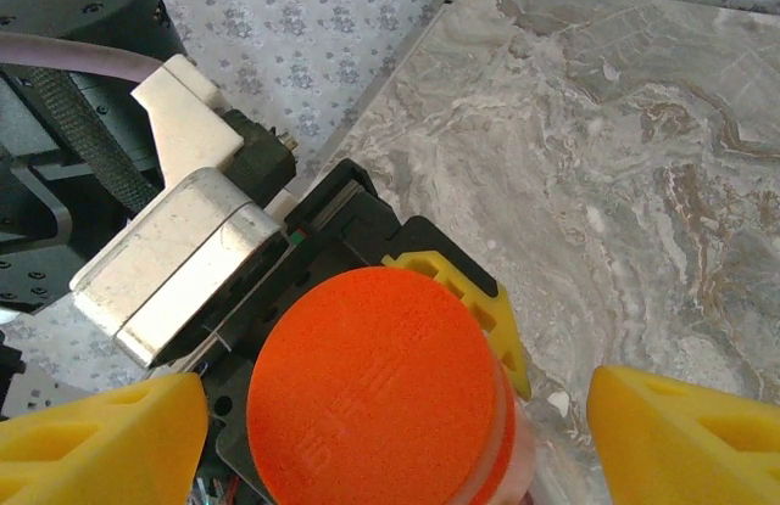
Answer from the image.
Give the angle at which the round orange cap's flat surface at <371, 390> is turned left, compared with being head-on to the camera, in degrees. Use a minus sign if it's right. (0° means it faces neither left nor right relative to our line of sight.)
16

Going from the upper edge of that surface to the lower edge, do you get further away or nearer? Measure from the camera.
nearer

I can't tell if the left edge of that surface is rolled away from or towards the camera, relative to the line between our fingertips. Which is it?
away

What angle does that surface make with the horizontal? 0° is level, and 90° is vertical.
23 degrees

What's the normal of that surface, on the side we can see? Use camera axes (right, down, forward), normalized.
(-0.24, -0.42, -0.88)

